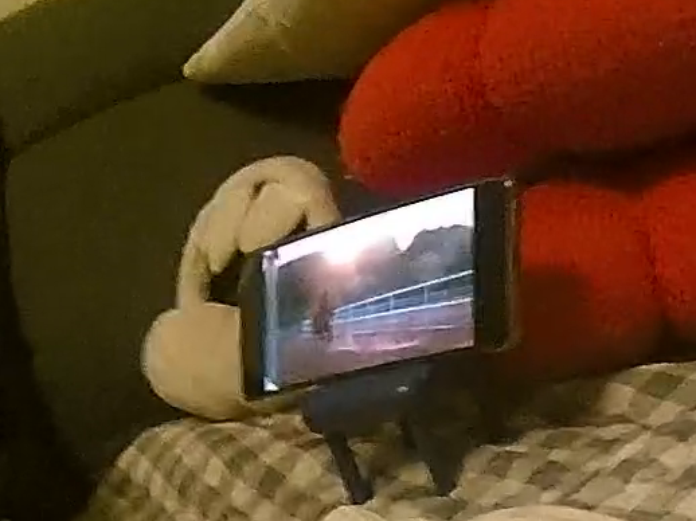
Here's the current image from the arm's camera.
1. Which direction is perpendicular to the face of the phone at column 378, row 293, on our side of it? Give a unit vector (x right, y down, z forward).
(-0.66, -0.15, -0.73)
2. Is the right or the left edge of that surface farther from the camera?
left
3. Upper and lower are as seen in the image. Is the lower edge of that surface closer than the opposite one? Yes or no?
yes
